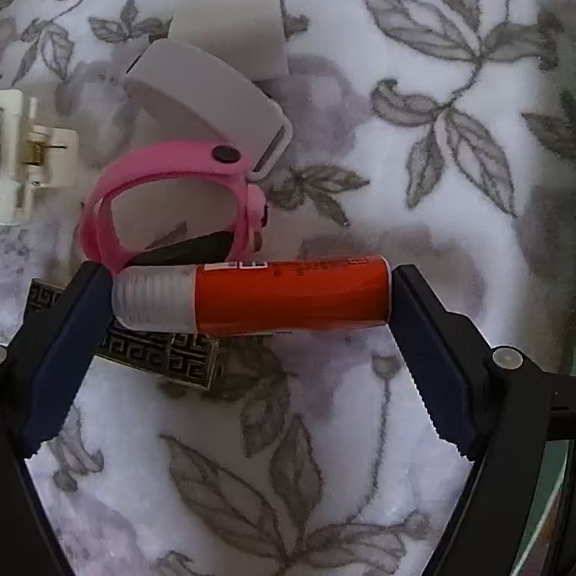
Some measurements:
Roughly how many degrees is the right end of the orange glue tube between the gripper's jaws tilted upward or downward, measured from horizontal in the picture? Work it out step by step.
Ends: right x=390, y=292; left x=112, y=295
Result: 1° up
